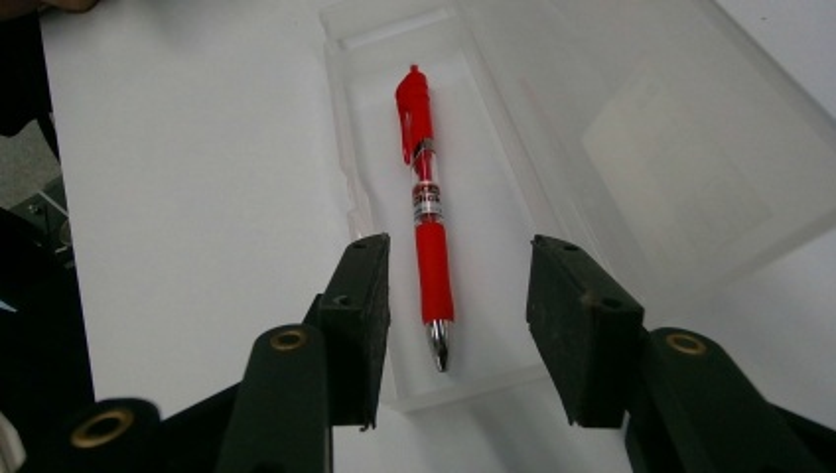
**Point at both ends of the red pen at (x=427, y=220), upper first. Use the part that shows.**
(x=408, y=66) and (x=445, y=371)

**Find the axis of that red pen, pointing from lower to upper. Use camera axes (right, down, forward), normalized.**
x=-0.09, y=-0.87, z=0.49

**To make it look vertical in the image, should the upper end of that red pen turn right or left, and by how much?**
Turn it 7° right.

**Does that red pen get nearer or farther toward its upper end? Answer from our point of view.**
Farther.

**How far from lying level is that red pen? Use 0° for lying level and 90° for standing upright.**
1°.

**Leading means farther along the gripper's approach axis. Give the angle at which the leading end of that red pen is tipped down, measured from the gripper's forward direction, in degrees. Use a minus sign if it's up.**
-43

